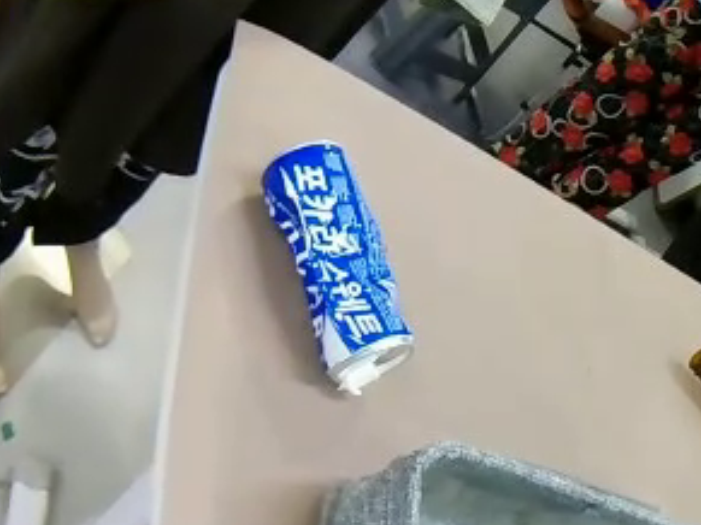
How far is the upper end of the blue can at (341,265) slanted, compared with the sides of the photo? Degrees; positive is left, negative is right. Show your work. Ends: upper (303,145); lower (381,385)
Result: 18
